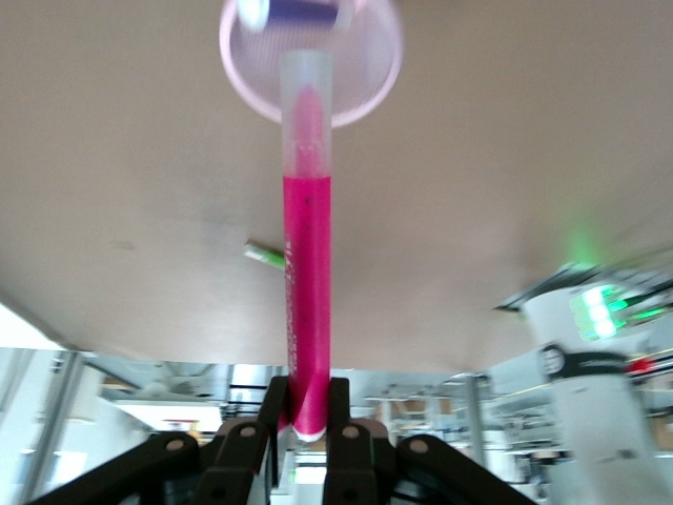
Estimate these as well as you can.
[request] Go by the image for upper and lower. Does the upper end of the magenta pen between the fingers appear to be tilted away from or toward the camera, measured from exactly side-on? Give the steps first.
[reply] Ends: upper [304, 47]; lower [311, 441]
Axis, lower to upper (right, down, forward): (0.01, -0.94, -0.33)
Result: toward the camera
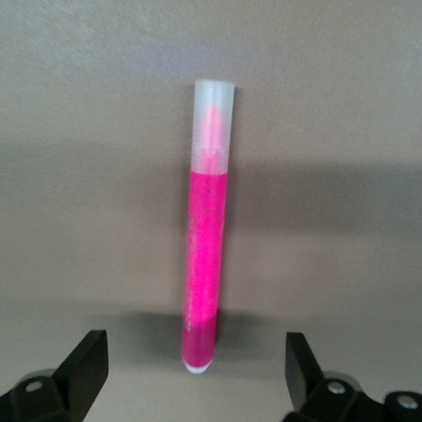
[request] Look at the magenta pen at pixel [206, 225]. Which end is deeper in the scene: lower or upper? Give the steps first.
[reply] Ends: upper [216, 80]; lower [195, 373]
Axis, lower to upper (right, down, forward): (0.07, -0.97, -0.24)
Result: the lower end
